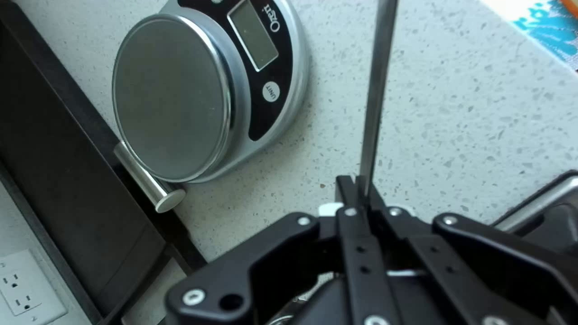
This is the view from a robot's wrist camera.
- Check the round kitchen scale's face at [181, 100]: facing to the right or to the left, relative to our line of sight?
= Left.
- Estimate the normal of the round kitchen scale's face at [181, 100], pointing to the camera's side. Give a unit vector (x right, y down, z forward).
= (-0.47, 0.16, -0.87)
